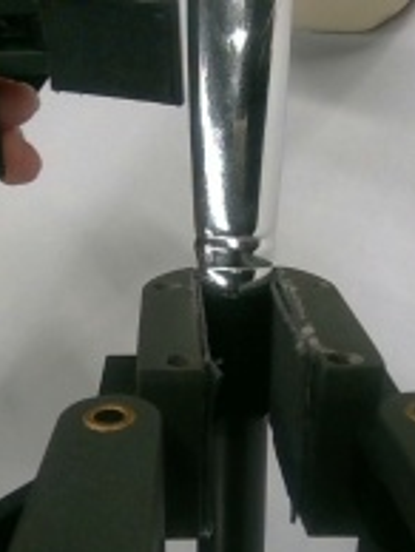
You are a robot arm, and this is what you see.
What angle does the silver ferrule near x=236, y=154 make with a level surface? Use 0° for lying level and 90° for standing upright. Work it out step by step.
Ends: upper x=237, y=0; lower x=236, y=291
Axis, lower to upper (right, down, forward): (0.00, -0.99, -0.13)
Up: (-0.61, -0.46, -0.65)
Result: 33 deg
